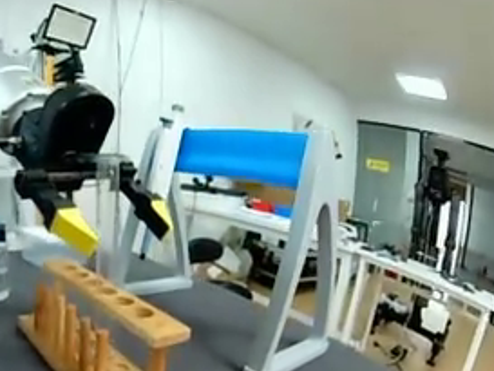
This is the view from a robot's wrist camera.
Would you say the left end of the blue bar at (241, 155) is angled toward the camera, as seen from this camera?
no
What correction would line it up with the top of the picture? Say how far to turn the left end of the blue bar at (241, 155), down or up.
turn it 5 degrees down
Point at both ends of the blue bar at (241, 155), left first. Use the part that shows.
(175, 150) and (306, 163)
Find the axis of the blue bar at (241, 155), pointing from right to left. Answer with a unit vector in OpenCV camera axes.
[-0.78, -0.10, 0.62]
